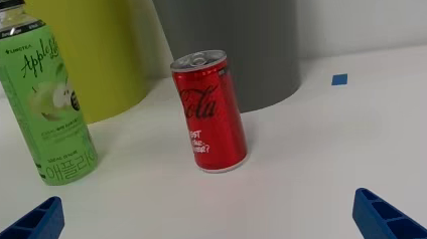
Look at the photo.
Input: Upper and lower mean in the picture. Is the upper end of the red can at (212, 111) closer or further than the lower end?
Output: closer
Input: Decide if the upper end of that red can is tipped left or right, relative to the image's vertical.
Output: left
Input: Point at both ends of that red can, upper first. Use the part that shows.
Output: (196, 53) and (227, 170)
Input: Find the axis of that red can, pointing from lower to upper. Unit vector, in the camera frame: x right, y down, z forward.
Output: [-0.23, -0.88, -0.42]
